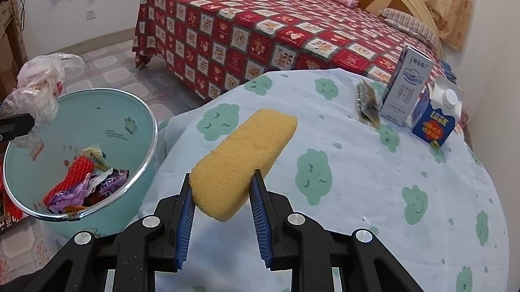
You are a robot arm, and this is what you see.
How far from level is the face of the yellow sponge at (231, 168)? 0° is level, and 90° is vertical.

7°.

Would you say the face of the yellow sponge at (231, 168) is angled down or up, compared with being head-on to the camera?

Up.

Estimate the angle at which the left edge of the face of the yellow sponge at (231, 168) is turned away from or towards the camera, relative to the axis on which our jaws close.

Away from the camera by 1°.

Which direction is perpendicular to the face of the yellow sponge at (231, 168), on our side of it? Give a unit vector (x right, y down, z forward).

(0.11, -0.70, -0.71)

